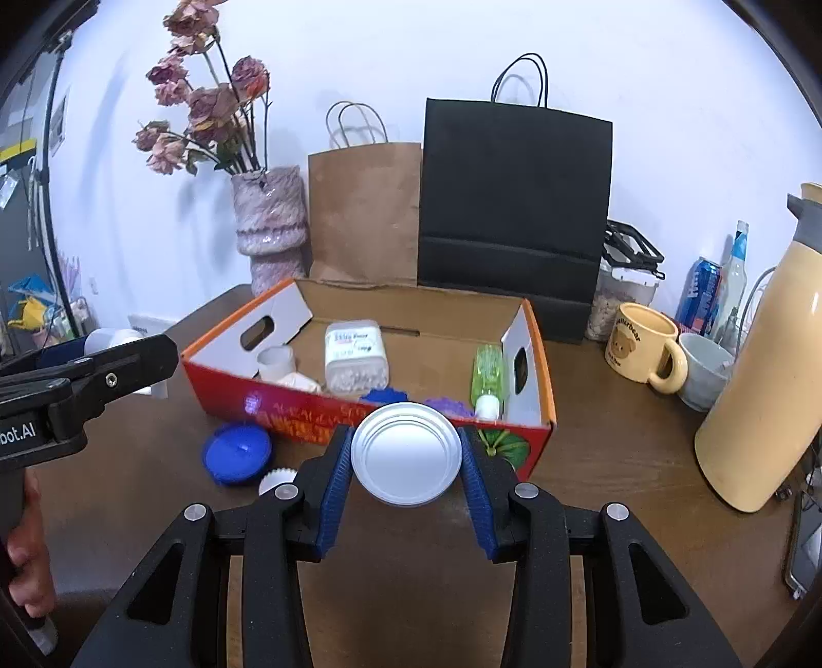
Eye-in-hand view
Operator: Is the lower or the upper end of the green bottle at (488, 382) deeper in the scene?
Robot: Upper
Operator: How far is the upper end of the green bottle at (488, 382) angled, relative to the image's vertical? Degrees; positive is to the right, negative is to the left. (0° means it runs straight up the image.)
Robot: 5
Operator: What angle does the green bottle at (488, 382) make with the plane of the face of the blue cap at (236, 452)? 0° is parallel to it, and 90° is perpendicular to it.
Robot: 5°
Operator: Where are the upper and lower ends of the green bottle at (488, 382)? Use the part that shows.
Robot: (491, 344) and (485, 419)
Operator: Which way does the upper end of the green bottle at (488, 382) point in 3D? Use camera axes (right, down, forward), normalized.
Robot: x=0.24, y=-0.55, z=0.80
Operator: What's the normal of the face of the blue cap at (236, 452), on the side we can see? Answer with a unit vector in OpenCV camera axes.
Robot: x=0.01, y=-0.87, z=-0.49
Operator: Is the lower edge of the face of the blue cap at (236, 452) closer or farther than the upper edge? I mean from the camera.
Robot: Closer
